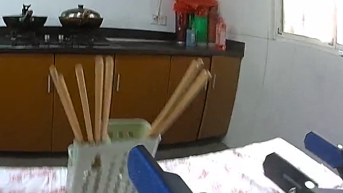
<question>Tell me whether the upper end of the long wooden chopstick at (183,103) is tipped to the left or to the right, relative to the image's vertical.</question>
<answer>To the right</answer>
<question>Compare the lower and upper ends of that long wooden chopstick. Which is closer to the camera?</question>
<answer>The upper end</answer>
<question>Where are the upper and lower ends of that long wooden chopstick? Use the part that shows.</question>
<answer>(208,71) and (157,134)</answer>
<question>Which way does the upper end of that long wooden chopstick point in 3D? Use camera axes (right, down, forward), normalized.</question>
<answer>x=0.62, y=-0.74, z=-0.27</answer>
